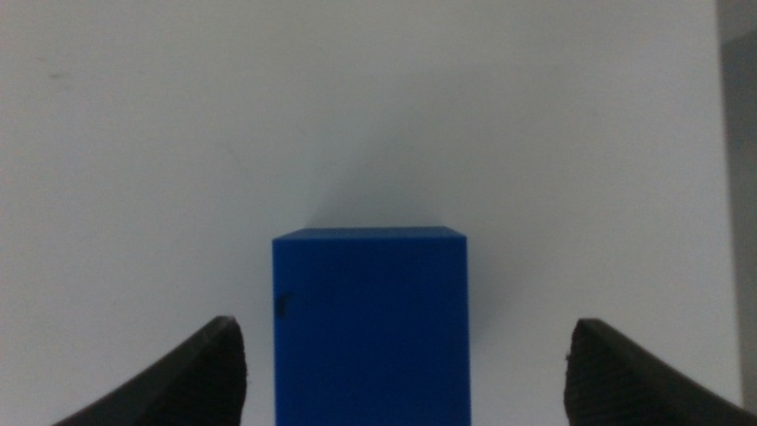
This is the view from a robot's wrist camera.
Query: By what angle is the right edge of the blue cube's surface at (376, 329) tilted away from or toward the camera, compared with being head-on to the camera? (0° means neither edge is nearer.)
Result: 0 degrees
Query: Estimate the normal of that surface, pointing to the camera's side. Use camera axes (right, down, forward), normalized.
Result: x=0.00, y=0.00, z=-1.00
